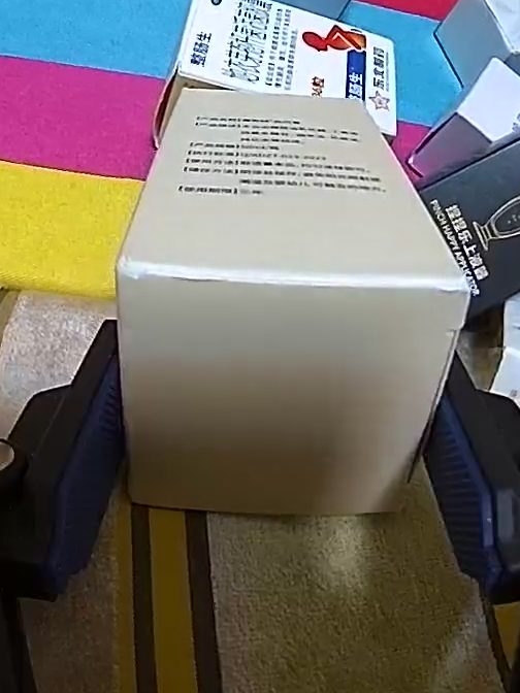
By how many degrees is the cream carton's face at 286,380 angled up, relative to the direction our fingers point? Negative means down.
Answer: -4
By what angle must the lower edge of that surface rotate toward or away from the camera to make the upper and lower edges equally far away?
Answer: turn it 39° toward the camera
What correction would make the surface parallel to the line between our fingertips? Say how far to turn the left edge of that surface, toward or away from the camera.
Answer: turn it 1° away from the camera
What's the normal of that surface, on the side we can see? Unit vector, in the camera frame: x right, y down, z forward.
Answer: x=0.01, y=0.58, z=-0.81
